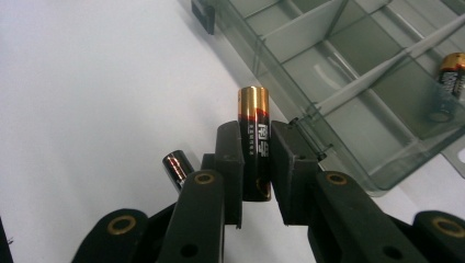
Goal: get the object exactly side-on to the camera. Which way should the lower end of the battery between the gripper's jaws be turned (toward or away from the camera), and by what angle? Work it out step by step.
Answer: Ends: lower (258, 201); upper (251, 86)
Axis, upper to lower (right, down, forward): x=0.05, y=0.99, z=-0.09
Result: Turn it away from the camera by 2°.
